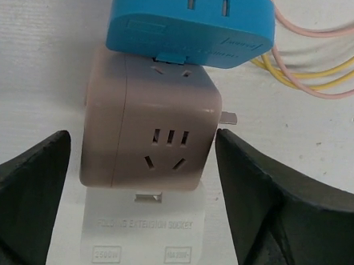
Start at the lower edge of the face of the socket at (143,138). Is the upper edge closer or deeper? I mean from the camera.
closer

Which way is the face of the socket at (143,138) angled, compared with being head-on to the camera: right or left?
right

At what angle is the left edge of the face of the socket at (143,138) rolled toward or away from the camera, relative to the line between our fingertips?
11° toward

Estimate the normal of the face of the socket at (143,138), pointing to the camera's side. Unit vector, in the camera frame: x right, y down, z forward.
x=0.25, y=0.57, z=-0.79

